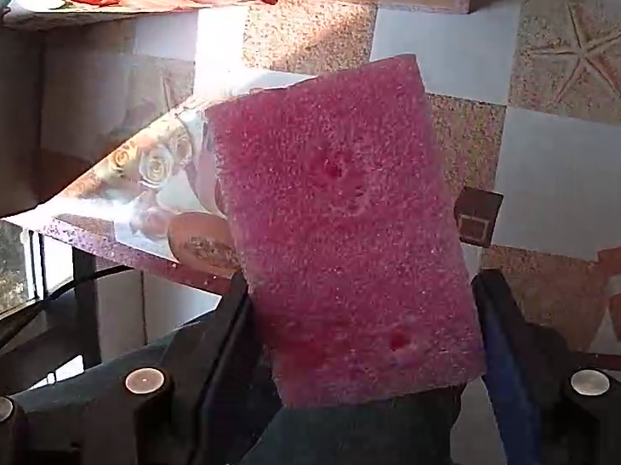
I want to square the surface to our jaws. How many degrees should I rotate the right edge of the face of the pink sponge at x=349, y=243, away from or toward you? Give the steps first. Normal (right, down, forward): [-0.19, 0.11, -0.97]
Line between the fingertips: [0.99, 0.01, -0.11]
Result: Turn it 5 degrees away from me
